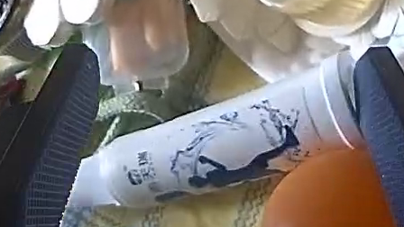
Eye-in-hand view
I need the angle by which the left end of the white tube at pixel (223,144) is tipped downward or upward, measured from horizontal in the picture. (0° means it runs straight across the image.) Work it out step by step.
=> Ends: left (63,192); right (379,84)
Result: Down by 19°
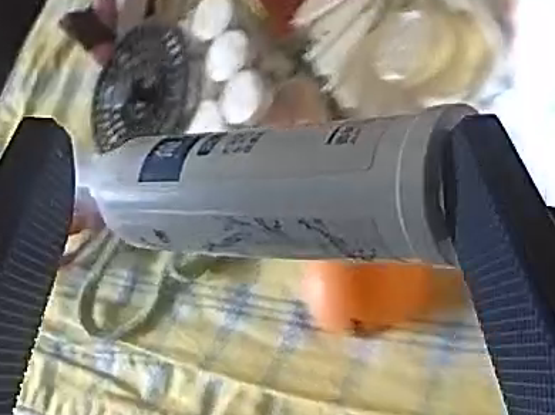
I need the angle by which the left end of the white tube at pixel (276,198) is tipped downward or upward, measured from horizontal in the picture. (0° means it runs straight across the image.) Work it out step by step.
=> Ends: left (78,195); right (474,191)
Result: Down by 1°
